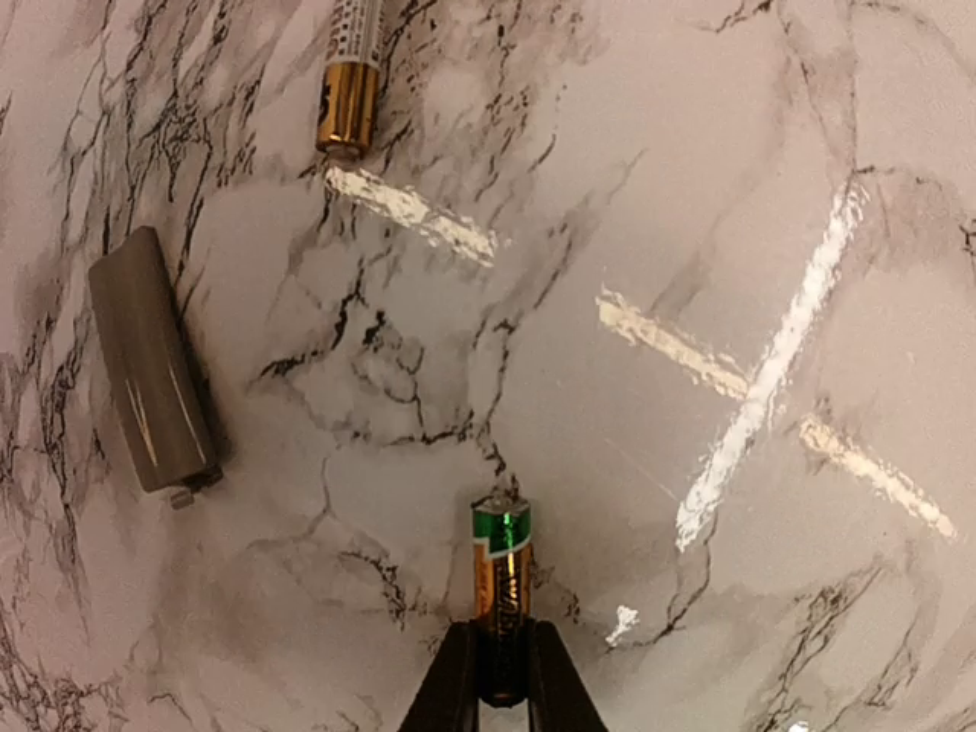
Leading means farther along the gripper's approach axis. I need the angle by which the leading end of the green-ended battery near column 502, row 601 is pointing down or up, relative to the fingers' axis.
up by 71°
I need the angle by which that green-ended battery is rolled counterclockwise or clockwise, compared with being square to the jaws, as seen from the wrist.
clockwise by 2°
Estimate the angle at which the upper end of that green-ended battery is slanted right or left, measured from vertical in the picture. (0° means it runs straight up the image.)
right by 1°
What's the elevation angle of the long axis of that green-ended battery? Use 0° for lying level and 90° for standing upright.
4°
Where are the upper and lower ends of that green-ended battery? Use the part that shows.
column 504, row 496 and column 501, row 706
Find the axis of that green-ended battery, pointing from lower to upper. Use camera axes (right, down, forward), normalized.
[0.00, -1.00, -0.06]
